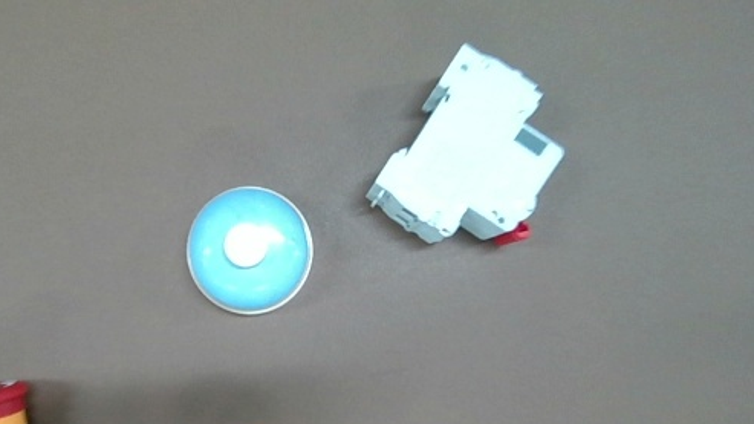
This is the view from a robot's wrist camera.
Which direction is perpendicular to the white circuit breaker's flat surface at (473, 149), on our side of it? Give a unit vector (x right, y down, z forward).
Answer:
(0.14, -0.16, -0.98)
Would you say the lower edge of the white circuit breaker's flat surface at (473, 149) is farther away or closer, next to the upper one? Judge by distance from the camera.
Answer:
closer
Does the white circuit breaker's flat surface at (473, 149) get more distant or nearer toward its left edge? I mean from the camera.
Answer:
nearer
